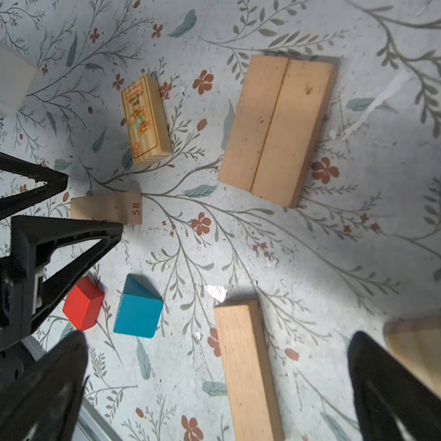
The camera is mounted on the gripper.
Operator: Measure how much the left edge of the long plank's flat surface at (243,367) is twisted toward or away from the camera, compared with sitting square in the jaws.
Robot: away by 30 degrees
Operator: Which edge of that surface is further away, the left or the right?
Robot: left
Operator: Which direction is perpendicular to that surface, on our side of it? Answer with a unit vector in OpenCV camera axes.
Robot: x=-0.49, y=0.04, z=-0.87
